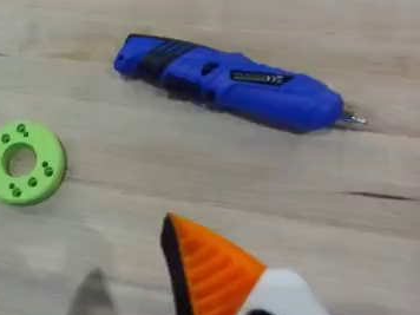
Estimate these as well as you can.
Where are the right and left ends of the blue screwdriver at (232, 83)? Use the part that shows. (364, 124) and (118, 49)
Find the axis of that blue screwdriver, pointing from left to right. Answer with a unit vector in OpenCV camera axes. x=0.92, y=0.38, z=-0.05
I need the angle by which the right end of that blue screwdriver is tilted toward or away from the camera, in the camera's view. toward the camera by 4°
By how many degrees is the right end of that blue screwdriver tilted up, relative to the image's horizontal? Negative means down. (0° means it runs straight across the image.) -17
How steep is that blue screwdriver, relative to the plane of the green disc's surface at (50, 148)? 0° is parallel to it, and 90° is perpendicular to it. 2°
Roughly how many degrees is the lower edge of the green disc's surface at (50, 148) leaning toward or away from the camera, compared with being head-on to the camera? toward the camera by 20°
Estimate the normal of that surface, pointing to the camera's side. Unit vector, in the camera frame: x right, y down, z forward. x=0.11, y=-0.31, z=-0.94
